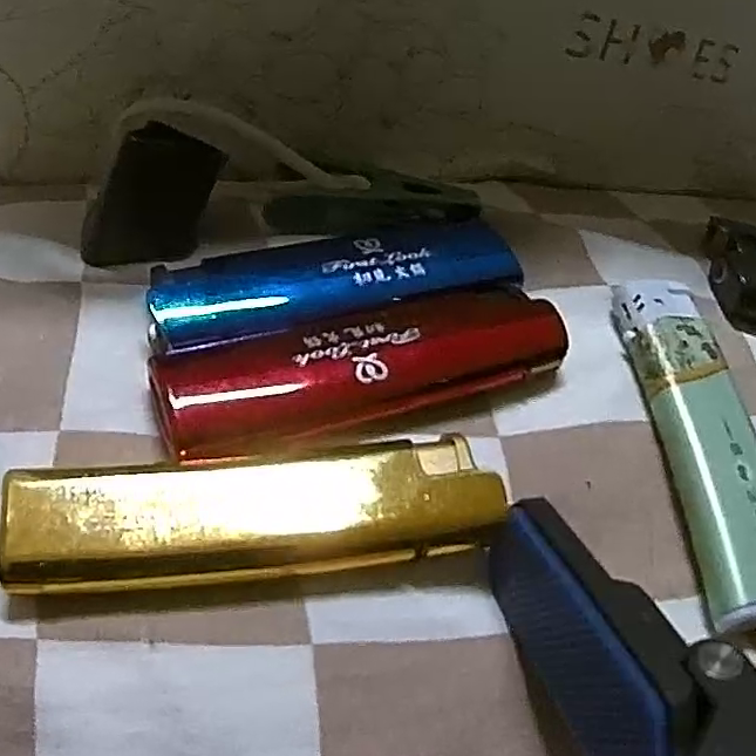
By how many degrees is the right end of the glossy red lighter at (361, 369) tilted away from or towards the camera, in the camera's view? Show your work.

Ends: right (562, 317); left (157, 416)
Axis, left to right (right, down, forward): (0.88, -0.22, 0.41)
Result: 26° away.

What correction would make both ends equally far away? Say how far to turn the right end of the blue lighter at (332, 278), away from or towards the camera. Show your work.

Ends: right (516, 242); left (147, 314)
Axis, left to right (right, down, forward): (0.89, -0.22, 0.41)
Result: Turn it 24° towards the camera.

